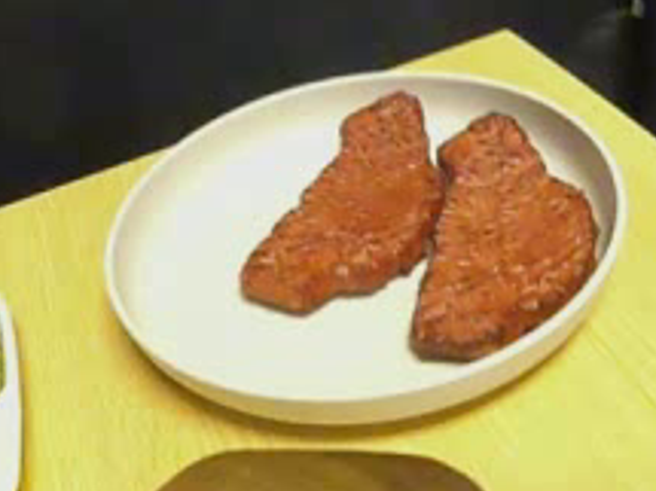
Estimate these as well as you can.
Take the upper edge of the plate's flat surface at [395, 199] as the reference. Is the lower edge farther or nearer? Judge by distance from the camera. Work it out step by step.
Normal (right, down, forward): x=-0.29, y=-0.72, z=-0.64
Result: nearer
